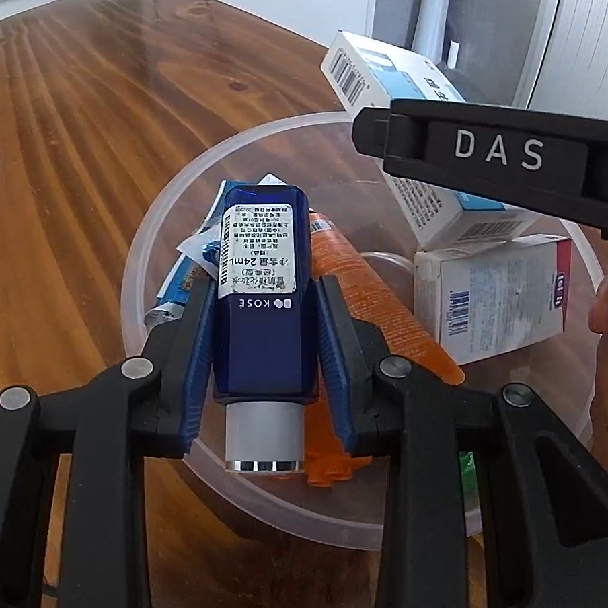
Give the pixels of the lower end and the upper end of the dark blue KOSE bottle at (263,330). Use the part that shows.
(260,473) and (266,185)
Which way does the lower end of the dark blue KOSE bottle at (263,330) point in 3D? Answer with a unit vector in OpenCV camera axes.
[0.03, 0.95, -0.31]
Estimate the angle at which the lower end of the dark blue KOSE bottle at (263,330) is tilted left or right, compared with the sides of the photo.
Left by 1 deg
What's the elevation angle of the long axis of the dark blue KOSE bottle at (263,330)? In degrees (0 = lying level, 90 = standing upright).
13 deg
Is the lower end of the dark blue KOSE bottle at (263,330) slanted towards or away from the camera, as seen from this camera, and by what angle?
Towards by 16 deg
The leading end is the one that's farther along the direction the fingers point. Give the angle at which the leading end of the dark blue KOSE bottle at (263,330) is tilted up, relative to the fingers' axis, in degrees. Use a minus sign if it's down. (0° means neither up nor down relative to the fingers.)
40
